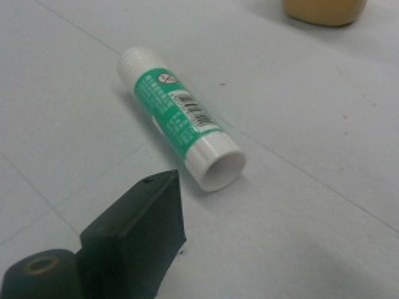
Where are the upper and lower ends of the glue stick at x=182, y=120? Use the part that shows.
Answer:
x=126, y=51 and x=232, y=181
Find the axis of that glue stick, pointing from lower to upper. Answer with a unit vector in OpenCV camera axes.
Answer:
x=-0.51, y=-0.65, z=0.56
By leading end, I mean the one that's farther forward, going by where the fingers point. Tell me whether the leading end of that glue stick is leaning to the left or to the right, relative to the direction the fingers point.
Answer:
To the left.
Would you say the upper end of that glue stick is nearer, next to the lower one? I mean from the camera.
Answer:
No.
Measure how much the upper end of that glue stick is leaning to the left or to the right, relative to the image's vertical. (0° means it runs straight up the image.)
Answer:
39° to the left.
